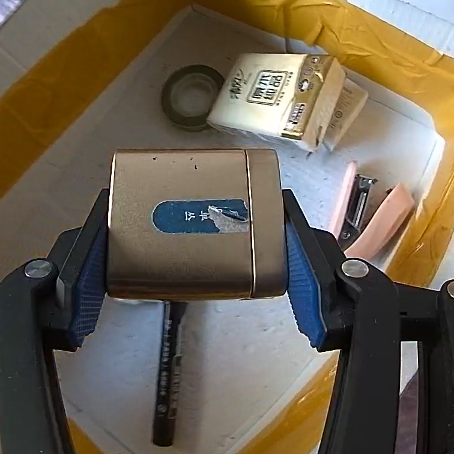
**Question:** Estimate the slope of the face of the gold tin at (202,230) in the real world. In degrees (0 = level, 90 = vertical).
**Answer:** 16°.

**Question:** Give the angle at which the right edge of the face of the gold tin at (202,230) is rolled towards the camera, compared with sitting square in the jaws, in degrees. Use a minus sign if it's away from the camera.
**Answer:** -1

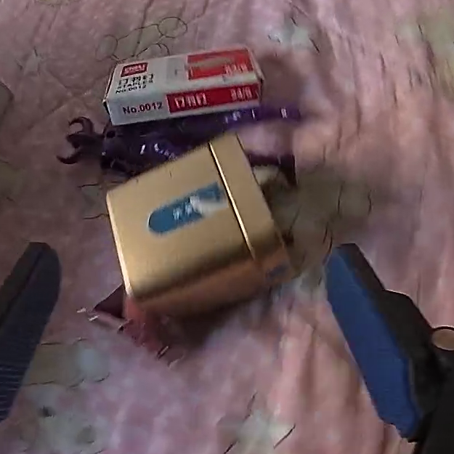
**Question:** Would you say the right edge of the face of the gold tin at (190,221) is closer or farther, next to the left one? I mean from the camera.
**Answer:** Closer.

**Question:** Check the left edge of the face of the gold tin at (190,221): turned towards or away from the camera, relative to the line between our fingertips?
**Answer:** Away.

